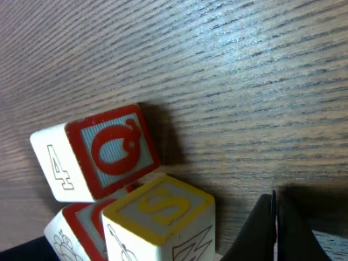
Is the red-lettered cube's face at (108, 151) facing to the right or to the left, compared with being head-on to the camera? to the right
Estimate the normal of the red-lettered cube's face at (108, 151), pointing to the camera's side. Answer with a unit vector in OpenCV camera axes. (0.62, -0.10, -0.78)
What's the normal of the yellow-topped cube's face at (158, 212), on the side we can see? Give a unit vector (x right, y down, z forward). (-0.03, -0.88, -0.47)
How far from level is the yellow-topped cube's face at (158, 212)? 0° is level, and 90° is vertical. 89 deg
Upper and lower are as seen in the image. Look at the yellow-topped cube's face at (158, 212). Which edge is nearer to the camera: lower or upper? the lower edge
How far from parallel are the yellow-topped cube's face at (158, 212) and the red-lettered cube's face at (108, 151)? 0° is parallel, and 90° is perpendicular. 64 deg
